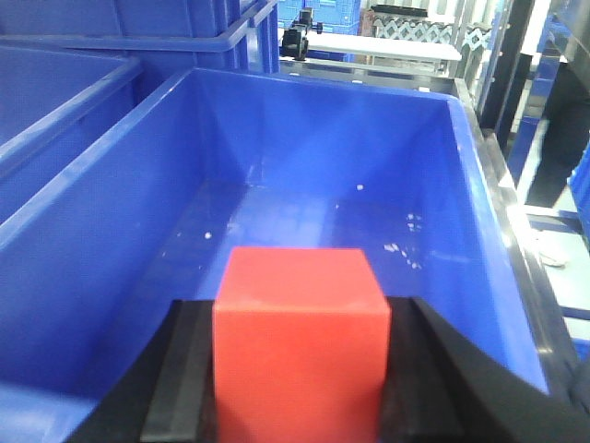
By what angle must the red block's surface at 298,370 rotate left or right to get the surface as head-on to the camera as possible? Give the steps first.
Normal (right, down, forward): (0.09, 0.40, -0.91)
Result: turn it 7° left
